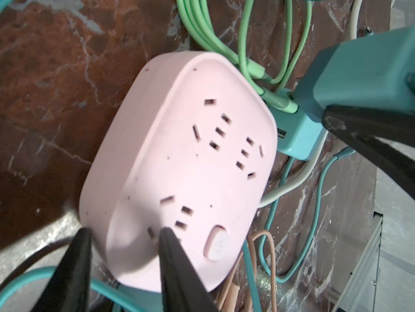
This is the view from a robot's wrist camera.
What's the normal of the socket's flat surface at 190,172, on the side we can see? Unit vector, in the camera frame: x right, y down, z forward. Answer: (0.76, 0.28, -0.58)
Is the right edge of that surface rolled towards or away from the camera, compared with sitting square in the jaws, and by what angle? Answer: 31° away
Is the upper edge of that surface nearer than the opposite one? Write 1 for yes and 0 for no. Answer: 1
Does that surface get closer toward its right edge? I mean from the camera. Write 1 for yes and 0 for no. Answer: 0
